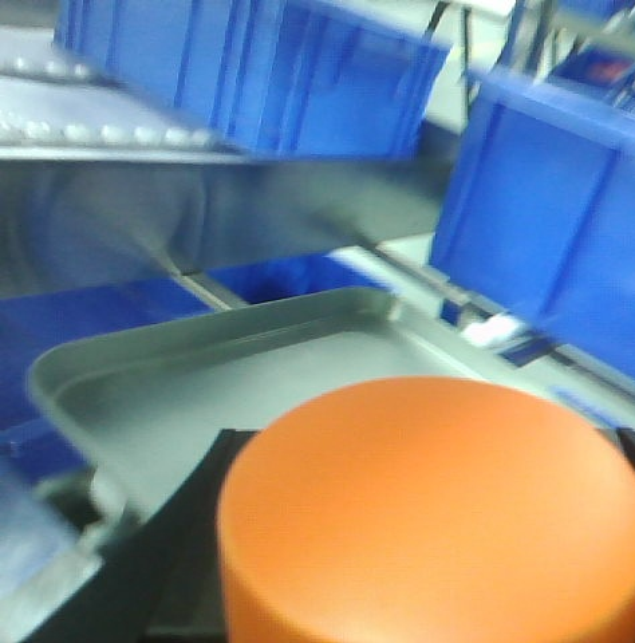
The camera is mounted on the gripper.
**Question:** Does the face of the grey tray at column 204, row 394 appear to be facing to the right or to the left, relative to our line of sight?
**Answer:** to the right

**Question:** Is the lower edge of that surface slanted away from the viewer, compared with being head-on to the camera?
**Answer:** no

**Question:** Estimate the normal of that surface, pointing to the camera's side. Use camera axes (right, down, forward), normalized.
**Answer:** (0.27, -0.84, -0.47)

